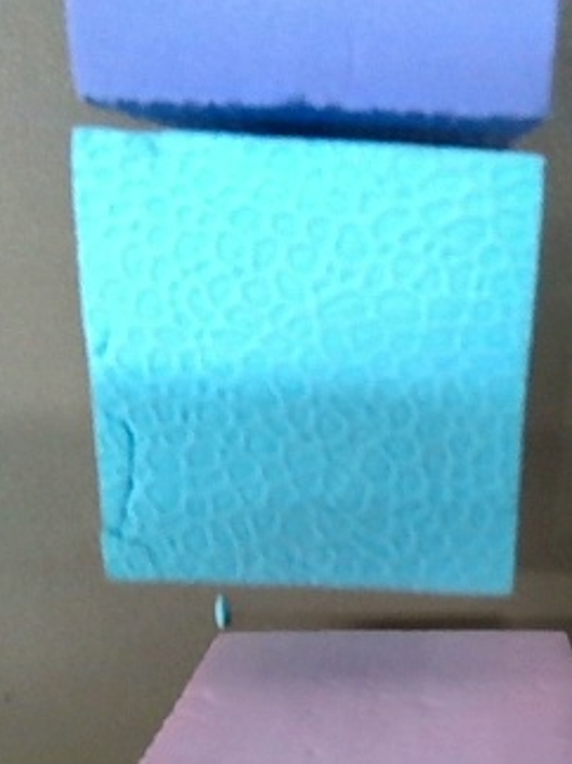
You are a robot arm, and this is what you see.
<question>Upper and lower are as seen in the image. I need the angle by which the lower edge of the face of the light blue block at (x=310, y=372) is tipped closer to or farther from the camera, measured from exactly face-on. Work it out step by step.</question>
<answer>Normal (right, down, forward): (-0.15, 0.14, -0.98)
Result: farther by 7 degrees</answer>
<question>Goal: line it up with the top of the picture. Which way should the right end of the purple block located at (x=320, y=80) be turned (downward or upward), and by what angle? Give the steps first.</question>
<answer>Ends: right (x=552, y=84); left (x=74, y=76)
Result: turn it up by 1 degree</answer>
